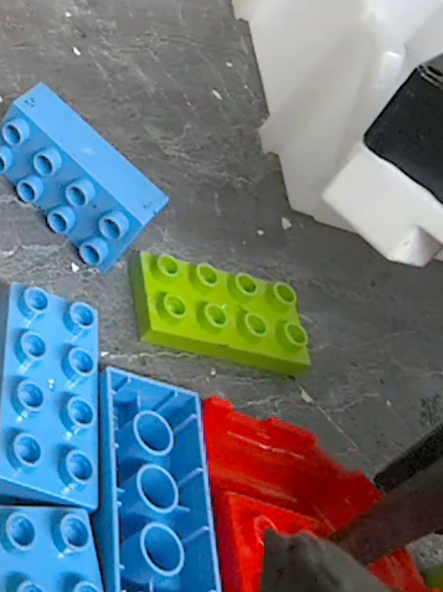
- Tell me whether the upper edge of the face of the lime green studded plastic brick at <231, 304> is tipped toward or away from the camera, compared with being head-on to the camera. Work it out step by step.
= Normal (right, down, forward): [0.53, -0.50, -0.69]
Result: Away.
